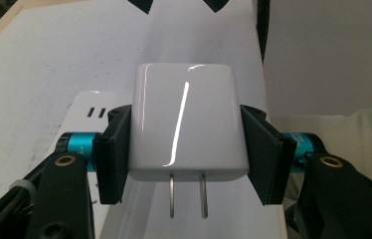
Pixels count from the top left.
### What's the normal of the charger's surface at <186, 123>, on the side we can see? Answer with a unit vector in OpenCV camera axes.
[0.08, -0.44, -0.89]

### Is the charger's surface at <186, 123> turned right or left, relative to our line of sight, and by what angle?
5 degrees right

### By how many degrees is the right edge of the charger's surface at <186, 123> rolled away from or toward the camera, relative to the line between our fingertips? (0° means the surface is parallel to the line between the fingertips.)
0 degrees

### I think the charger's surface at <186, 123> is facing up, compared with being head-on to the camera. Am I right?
Yes

